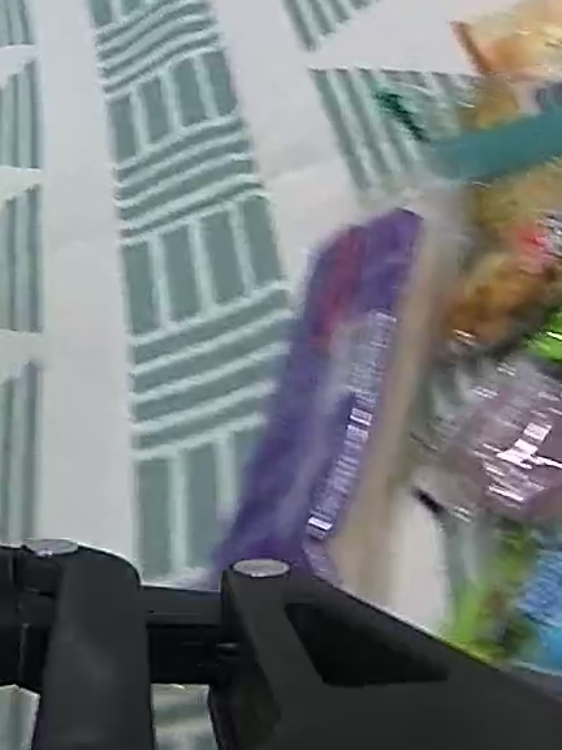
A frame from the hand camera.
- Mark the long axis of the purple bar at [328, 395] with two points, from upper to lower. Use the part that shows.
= [378, 201] and [263, 585]
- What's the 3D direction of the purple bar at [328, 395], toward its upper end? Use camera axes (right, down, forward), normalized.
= [0.28, -0.85, 0.45]
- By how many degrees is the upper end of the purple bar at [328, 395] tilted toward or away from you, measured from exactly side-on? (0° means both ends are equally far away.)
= away from me by 27 deg
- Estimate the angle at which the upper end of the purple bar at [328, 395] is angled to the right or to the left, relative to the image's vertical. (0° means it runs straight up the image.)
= to the right by 17 deg
